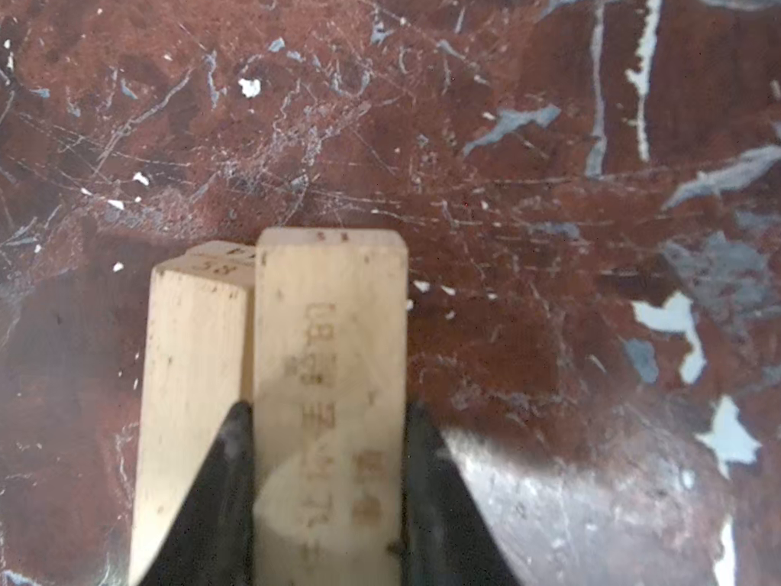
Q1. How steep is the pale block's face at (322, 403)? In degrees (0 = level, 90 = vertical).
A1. 17 degrees

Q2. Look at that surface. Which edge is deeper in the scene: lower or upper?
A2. lower

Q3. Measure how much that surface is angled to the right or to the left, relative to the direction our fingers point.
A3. left by 2 degrees

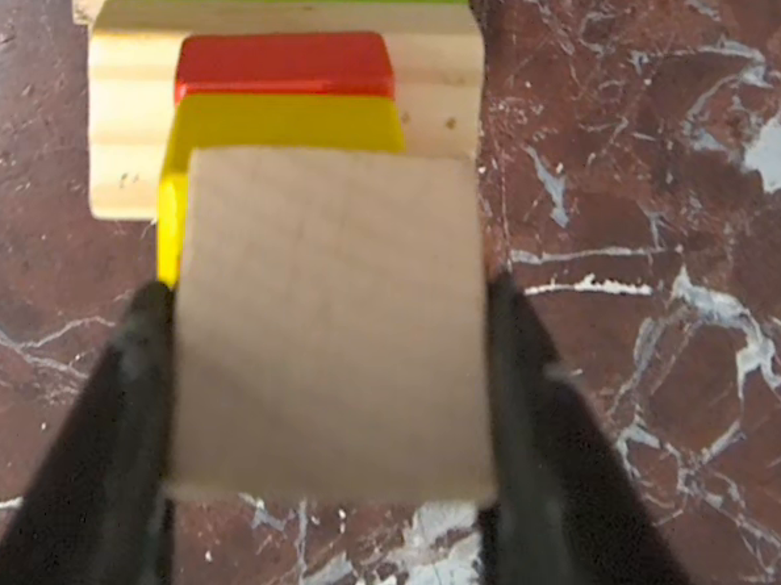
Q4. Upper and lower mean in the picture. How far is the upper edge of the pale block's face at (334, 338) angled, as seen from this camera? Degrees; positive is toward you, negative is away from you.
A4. -3

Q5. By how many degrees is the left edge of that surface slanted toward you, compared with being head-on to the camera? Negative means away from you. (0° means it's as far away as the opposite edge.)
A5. 2

